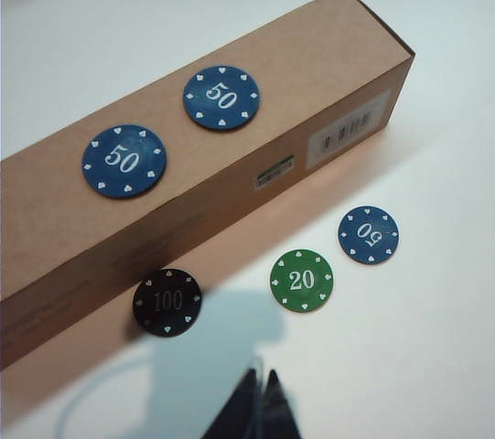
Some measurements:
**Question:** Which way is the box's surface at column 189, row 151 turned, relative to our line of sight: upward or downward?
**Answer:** Upward

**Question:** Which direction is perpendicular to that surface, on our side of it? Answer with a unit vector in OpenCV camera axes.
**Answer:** [-0.07, -0.34, -0.94]

